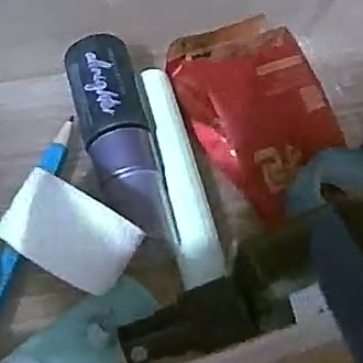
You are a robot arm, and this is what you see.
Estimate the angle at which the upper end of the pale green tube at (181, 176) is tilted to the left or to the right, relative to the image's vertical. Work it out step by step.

Ends: upper (155, 66); lower (207, 285)
Result: Left by 13°

